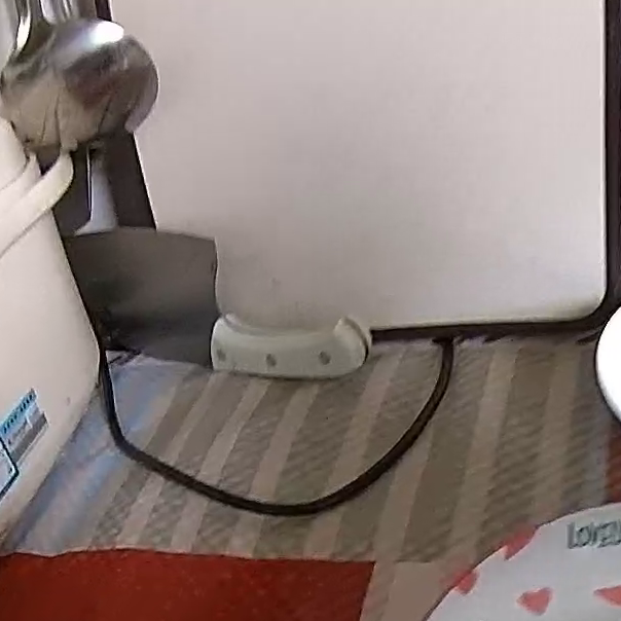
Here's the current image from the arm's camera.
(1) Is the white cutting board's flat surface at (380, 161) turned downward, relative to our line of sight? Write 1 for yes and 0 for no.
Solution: 1
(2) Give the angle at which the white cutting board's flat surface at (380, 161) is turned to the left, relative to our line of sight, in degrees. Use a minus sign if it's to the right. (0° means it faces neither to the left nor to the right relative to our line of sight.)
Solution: 17
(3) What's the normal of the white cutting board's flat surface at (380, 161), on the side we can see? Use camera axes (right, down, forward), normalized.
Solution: [-0.33, 0.45, -0.83]
